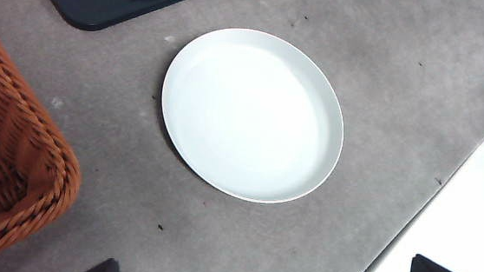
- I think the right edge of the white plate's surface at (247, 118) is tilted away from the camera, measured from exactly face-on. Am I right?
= yes
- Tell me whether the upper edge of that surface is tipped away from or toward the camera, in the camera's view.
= away
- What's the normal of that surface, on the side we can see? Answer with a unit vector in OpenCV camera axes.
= (0.31, -0.38, -0.87)
